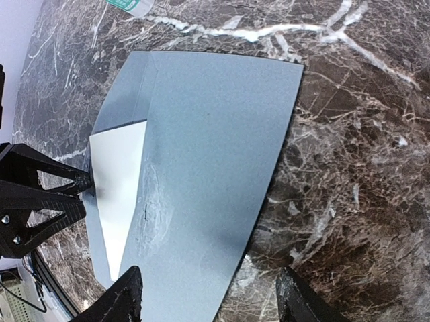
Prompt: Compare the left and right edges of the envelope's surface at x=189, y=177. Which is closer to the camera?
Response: the right edge

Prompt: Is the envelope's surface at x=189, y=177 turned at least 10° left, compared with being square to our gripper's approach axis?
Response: yes

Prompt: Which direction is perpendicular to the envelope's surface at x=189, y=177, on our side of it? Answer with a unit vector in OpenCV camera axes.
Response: [-0.50, -0.01, -0.87]

